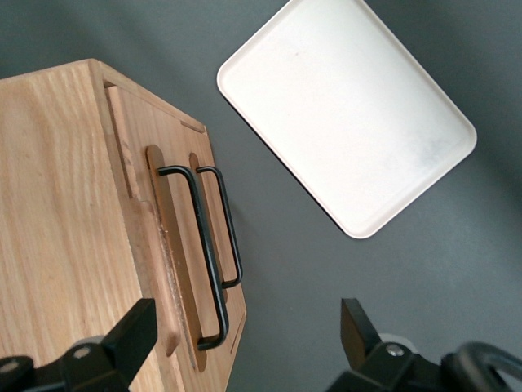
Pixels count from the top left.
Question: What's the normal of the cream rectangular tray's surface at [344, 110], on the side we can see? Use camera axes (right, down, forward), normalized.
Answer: x=-0.09, y=0.08, z=-0.99

